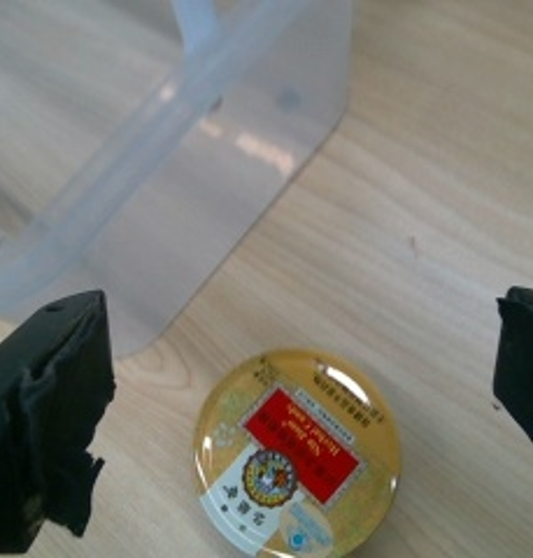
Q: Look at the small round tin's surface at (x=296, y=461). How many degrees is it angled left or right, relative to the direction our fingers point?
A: left by 11°
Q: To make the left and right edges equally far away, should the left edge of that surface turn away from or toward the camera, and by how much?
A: turn it toward the camera by 5°
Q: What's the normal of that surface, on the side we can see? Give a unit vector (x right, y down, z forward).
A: x=-0.14, y=-0.32, z=-0.94
